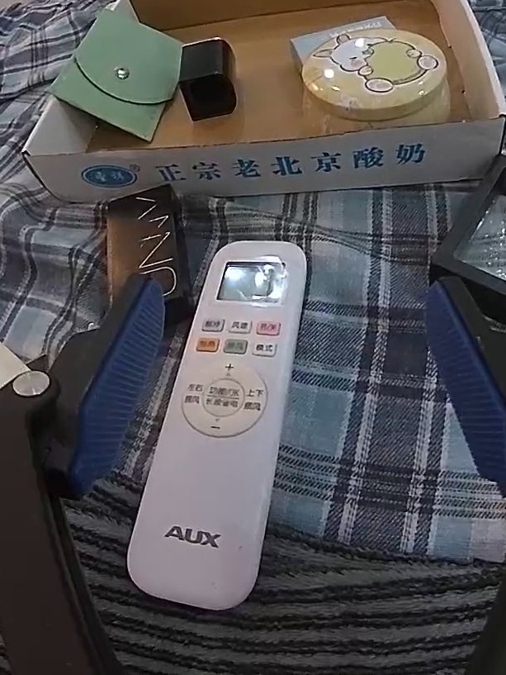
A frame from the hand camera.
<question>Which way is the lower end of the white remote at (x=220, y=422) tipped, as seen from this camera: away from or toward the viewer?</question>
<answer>toward</answer>
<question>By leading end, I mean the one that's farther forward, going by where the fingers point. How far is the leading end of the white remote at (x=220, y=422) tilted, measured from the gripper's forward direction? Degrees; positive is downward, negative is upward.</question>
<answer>-24</answer>
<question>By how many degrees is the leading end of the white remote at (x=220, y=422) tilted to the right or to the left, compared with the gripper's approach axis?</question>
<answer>10 degrees right</answer>
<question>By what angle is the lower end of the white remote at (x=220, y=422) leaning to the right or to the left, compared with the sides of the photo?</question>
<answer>14 degrees left</answer>
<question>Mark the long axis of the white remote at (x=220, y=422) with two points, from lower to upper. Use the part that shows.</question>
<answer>(x=176, y=602) and (x=266, y=237)</answer>
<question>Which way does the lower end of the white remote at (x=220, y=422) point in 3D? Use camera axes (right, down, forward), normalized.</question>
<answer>x=-0.20, y=0.85, z=-0.49</answer>
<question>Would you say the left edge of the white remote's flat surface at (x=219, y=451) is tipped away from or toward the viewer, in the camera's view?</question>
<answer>away</answer>
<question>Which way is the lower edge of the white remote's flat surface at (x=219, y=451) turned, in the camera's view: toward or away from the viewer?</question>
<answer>toward</answer>
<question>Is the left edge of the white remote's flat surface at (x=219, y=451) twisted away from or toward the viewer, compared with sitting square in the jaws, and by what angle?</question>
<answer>9 degrees away</answer>
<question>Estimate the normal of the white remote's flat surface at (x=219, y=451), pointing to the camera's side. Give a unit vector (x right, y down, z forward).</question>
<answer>x=-0.20, y=-0.52, z=-0.83</answer>
